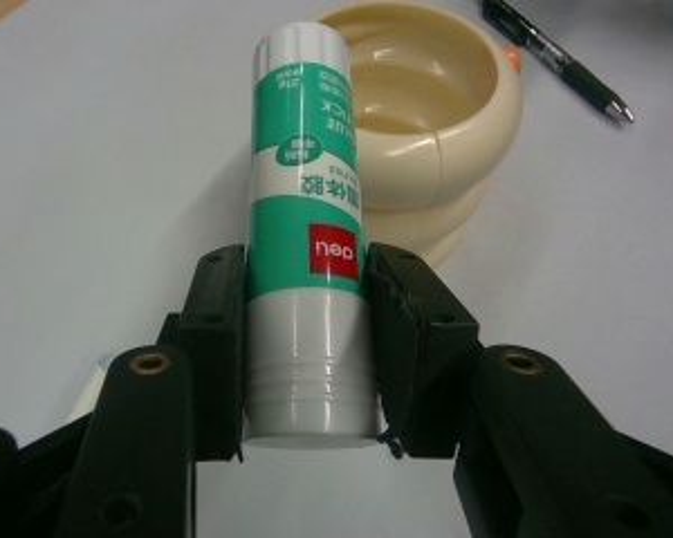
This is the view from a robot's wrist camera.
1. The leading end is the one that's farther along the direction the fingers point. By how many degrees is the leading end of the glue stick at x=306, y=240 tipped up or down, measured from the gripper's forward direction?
52° up
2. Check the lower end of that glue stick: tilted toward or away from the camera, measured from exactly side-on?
toward
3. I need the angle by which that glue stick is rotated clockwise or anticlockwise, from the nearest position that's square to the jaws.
0°
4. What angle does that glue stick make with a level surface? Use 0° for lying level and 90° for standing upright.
9°
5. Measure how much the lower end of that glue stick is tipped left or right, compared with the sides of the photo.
2° right
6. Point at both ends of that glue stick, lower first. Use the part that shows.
x=312, y=447 and x=298, y=23
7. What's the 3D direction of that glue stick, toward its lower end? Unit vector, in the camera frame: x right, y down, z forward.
(0.05, 0.93, -0.35)
